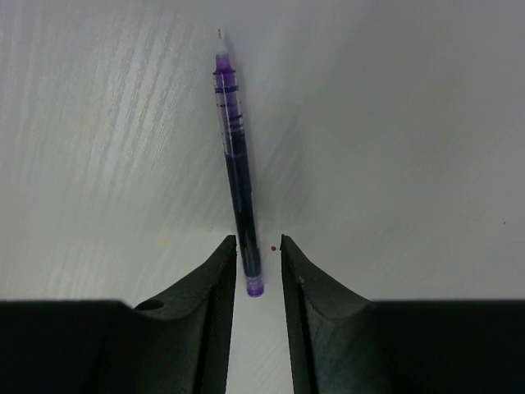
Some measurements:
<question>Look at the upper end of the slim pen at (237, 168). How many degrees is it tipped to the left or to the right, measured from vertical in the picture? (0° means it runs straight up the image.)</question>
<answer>to the left by 8 deg</answer>
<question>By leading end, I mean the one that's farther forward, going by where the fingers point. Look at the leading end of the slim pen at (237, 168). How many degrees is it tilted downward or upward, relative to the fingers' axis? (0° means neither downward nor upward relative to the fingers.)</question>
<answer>upward by 64 deg</answer>
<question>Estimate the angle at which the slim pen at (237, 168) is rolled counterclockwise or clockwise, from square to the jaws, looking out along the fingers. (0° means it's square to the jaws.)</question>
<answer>counterclockwise by 6 deg</answer>
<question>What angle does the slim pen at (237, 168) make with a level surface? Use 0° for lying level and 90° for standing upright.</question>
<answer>2 deg</answer>
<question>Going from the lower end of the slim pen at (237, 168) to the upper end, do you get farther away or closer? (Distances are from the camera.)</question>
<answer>closer</answer>
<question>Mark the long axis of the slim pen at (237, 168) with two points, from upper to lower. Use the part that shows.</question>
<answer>(218, 30) and (255, 296)</answer>
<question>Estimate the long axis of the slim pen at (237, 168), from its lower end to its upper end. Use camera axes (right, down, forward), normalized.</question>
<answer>[-0.10, -0.91, -0.39]</answer>
